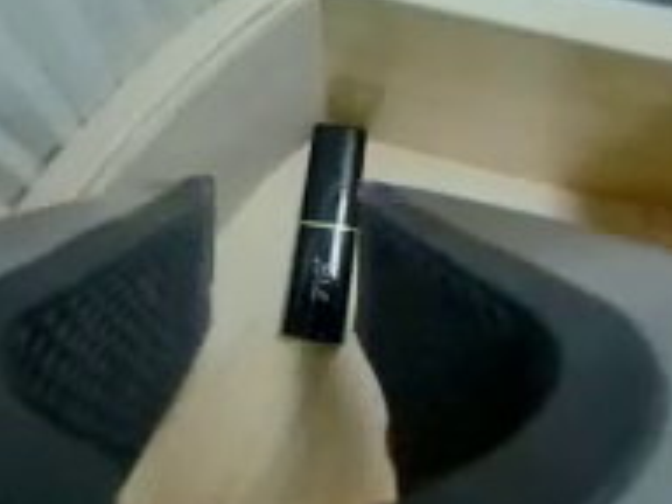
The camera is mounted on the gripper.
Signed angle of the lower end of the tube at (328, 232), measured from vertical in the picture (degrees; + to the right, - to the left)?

-7

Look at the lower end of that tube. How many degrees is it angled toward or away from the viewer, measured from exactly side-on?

5 deg toward

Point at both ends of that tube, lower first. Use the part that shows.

(314, 345) and (339, 125)

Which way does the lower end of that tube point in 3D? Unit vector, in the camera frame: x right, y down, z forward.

[-0.11, 0.99, -0.05]

